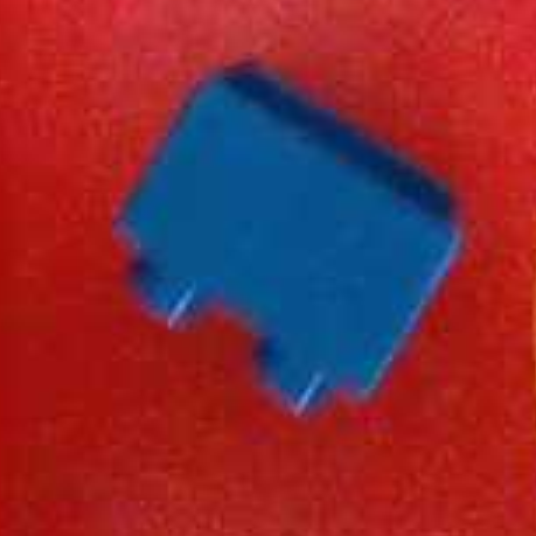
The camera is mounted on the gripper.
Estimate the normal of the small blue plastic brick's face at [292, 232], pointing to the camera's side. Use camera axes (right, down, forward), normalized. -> x=-0.13, y=0.19, z=-0.97
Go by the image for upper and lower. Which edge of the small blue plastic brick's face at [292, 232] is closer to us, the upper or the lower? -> the upper edge
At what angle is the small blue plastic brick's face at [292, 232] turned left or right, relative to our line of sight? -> 6 degrees left
